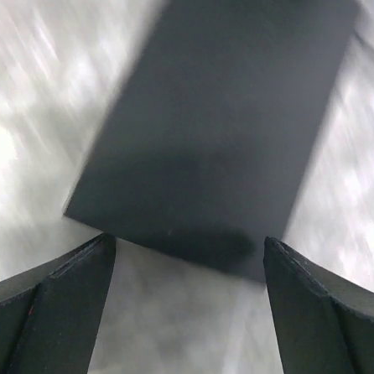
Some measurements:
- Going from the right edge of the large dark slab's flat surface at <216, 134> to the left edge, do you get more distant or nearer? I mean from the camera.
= nearer
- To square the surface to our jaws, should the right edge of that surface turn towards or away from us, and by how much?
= turn it 24° towards us
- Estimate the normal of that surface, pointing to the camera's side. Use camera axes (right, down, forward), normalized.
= [0.36, 0.03, -0.93]
